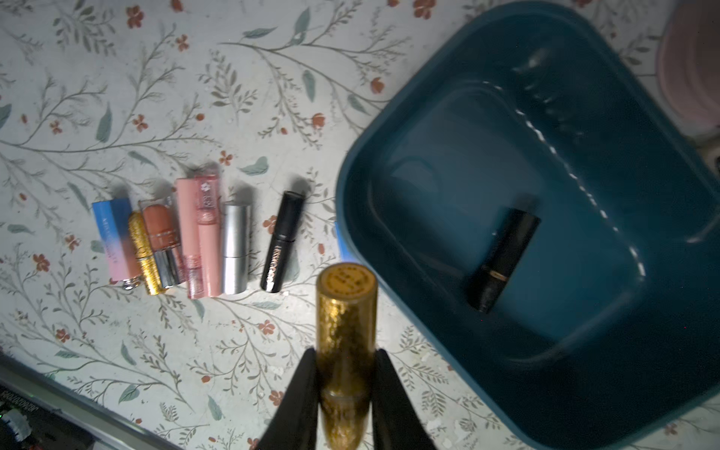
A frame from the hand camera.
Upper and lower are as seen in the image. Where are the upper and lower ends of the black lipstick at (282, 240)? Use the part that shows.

(295, 192) and (268, 291)

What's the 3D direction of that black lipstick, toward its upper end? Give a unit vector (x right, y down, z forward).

(0.33, -0.93, -0.18)

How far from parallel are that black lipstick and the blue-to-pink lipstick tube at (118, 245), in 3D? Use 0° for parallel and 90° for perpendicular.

26°

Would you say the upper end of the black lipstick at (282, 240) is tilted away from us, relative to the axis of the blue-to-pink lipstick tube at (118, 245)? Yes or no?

No

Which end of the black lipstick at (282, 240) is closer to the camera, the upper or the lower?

Upper

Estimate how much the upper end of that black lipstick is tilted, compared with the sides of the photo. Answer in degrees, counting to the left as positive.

-15

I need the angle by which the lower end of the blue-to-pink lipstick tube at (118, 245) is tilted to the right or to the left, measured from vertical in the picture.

13° right

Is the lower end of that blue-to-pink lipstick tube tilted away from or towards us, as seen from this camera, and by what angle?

5° away

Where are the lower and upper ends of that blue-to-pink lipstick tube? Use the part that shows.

(128, 289) and (108, 199)

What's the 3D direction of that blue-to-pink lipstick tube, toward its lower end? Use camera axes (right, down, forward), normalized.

(0.11, 0.98, 0.15)

